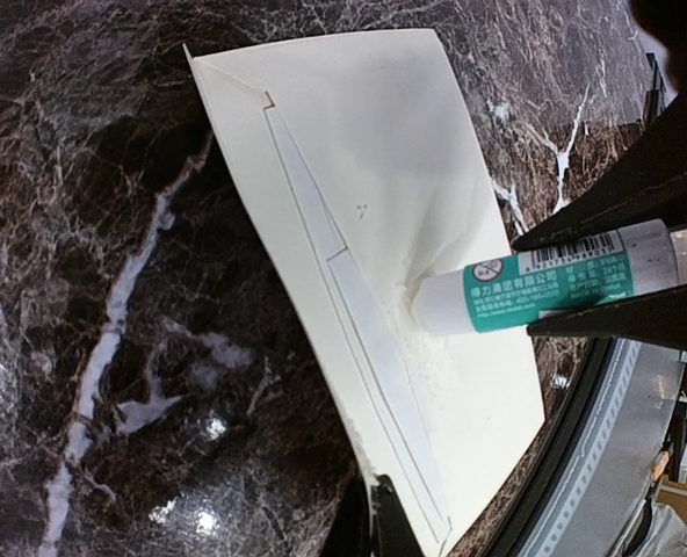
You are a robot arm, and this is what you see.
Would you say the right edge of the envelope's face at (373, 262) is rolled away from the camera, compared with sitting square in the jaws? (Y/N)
Y
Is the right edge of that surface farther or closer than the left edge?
farther
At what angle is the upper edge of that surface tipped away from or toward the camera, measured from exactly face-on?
0 deg
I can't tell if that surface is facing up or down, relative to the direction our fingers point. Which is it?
up
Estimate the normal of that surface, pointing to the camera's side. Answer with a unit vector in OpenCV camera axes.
x=0.56, y=0.03, z=-0.83
